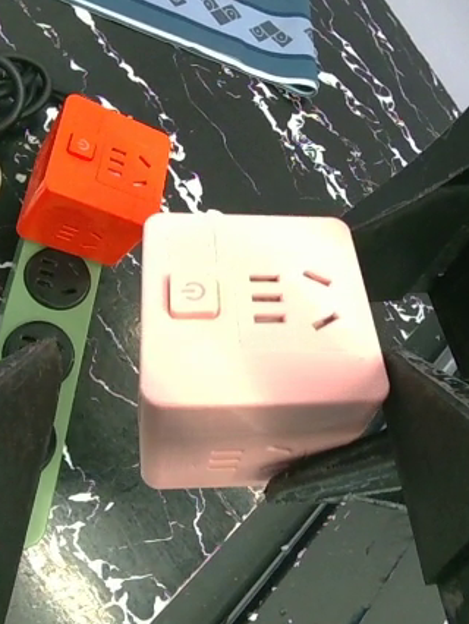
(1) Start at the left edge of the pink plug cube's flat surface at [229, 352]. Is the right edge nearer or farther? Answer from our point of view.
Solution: Farther.
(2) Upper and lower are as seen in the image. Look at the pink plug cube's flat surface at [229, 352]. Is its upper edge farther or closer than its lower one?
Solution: Farther.
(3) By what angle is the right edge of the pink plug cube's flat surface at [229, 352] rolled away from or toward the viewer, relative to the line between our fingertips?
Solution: Away by 7 degrees.
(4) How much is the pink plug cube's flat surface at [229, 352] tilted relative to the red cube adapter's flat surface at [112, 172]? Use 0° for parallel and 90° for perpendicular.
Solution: 28 degrees.
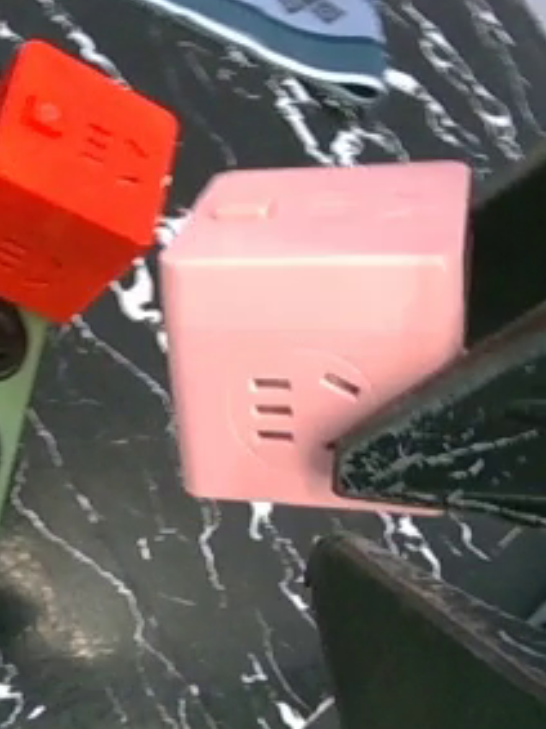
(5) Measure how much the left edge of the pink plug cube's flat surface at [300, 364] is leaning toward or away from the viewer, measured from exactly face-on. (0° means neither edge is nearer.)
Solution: Away by 9 degrees.
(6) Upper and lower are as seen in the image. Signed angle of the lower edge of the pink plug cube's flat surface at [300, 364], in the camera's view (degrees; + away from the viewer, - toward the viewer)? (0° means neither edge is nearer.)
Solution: 26
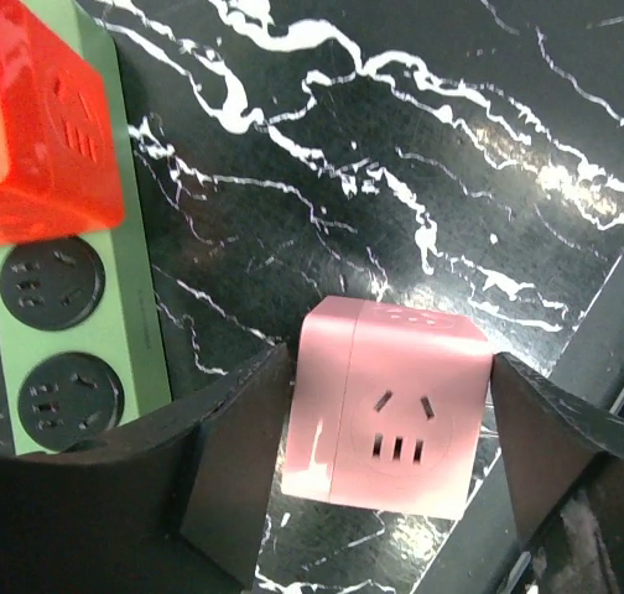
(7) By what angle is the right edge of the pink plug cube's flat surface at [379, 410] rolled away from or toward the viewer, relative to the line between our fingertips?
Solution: Away by 2 degrees.
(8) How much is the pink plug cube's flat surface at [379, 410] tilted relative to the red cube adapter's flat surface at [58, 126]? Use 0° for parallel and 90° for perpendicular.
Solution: 87 degrees.
